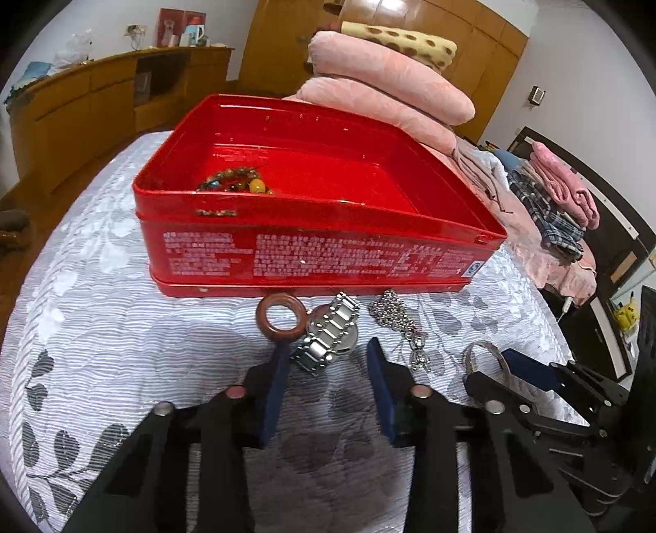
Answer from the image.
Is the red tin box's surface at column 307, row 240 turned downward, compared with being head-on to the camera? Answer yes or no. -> yes
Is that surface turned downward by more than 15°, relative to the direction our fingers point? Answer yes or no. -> yes
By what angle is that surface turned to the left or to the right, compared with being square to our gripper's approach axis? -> right by 16°
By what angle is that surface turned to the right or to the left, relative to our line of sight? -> right by 14°
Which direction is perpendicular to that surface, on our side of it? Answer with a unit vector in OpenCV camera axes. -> x=0.23, y=0.74, z=-0.63
